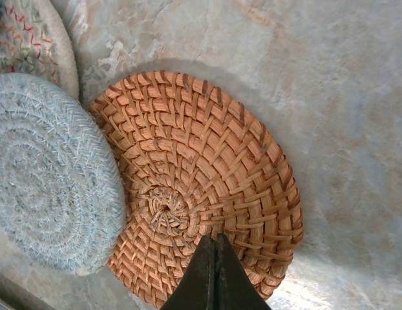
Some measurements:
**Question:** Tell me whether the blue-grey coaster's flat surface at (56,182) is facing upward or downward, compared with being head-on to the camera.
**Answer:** Down

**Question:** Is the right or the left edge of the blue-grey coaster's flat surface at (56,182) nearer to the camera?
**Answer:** Right

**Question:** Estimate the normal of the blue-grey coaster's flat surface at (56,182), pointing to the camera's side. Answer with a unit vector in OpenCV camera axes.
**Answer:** x=-0.44, y=0.25, z=-0.86

